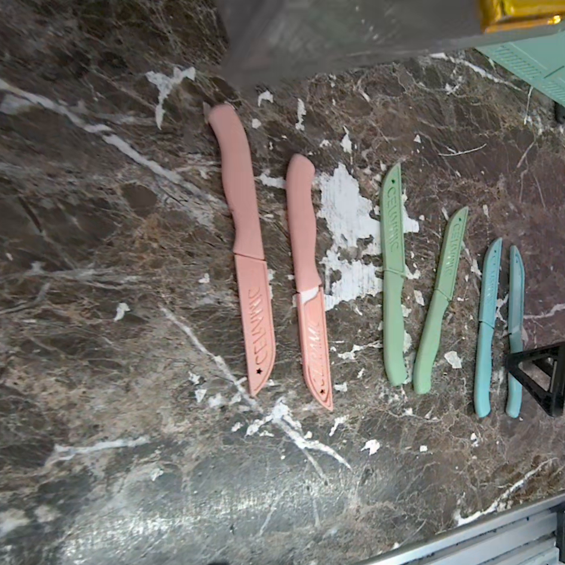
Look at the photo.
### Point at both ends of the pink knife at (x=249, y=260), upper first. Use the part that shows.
(x=228, y=104) and (x=267, y=393)

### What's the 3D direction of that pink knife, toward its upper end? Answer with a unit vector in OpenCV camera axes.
(-0.10, -0.99, 0.03)

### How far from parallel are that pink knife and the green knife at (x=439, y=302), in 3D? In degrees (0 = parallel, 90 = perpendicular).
25 degrees

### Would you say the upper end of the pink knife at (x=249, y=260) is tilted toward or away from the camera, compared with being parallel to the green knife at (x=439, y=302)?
Toward

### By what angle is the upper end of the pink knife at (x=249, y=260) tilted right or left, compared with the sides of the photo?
8 degrees left

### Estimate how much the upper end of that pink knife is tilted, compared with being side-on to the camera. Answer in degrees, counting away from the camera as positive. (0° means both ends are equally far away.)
5

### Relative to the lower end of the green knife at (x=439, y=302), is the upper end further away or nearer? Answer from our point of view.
Further away

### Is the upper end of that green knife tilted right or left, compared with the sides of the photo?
Right

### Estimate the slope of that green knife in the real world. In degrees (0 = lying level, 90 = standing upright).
0 degrees

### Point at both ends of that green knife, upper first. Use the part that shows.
(x=462, y=205) and (x=417, y=393)

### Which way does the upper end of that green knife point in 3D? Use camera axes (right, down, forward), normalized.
(0.30, -0.93, 0.20)

